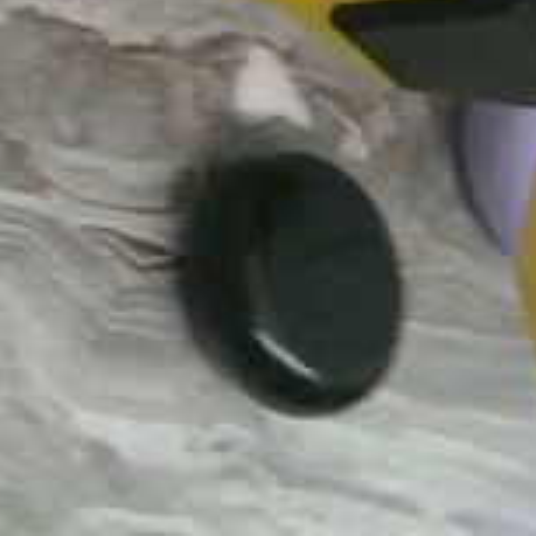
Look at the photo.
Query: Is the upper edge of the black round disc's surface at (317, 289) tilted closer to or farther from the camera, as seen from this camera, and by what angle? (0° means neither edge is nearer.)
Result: 6 deg farther from the camera
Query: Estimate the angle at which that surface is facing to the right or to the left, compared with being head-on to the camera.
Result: 45 deg to the right
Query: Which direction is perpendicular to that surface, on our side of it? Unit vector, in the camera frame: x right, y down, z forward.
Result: (0.68, -0.09, -0.73)
